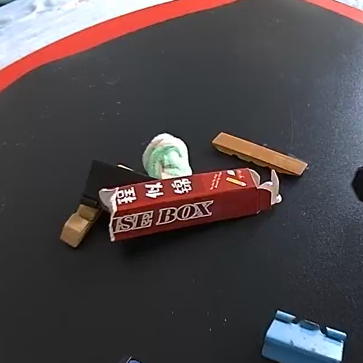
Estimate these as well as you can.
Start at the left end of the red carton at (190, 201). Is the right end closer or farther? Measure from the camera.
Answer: farther
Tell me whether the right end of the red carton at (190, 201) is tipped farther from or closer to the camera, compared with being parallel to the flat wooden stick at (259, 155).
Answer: farther
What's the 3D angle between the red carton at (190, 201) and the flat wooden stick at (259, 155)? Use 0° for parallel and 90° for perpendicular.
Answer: 47°
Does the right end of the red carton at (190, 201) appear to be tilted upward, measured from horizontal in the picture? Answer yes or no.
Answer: yes
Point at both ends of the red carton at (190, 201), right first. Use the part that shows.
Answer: (279, 187) and (102, 219)
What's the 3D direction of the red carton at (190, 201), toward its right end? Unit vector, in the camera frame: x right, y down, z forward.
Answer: x=0.98, y=-0.15, z=0.16
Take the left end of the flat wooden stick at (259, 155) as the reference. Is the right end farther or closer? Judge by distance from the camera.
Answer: closer
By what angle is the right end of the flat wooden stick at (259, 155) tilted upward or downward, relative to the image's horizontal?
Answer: down by 20°
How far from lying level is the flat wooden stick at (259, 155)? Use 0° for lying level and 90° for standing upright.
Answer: 0°
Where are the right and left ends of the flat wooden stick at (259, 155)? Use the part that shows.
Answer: (305, 172) and (213, 139)
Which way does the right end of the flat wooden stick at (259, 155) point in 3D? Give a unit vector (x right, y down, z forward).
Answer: x=0.82, y=0.32, z=-0.47
